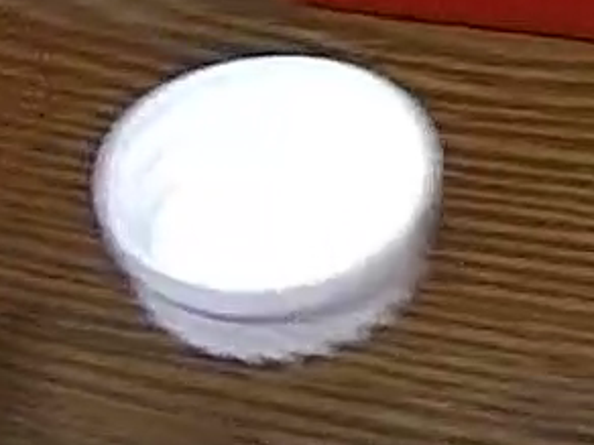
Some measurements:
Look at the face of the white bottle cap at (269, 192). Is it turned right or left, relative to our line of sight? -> Left
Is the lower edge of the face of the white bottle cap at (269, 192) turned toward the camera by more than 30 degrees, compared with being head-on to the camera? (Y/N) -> Y
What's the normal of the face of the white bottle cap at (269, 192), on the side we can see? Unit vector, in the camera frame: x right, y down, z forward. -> x=-0.12, y=-0.60, z=-0.79
